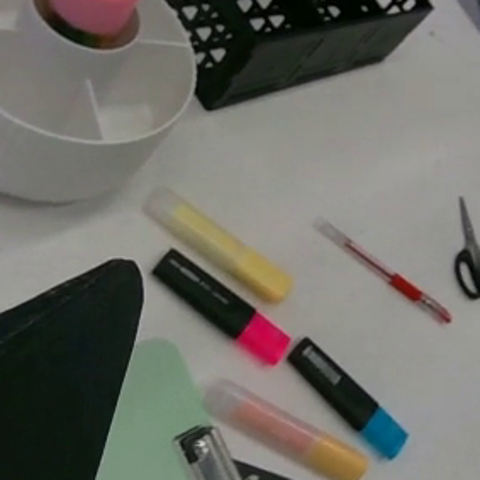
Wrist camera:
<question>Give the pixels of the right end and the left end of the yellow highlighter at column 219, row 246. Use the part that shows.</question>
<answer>column 287, row 294 and column 150, row 196</answer>
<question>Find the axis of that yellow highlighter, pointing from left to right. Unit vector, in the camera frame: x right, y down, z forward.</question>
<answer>x=0.81, y=0.59, z=0.06</answer>
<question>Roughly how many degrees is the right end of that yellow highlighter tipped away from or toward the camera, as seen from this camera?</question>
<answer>away from the camera by 3°</answer>
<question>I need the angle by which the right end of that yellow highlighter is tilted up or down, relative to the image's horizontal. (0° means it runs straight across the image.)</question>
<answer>down by 35°</answer>
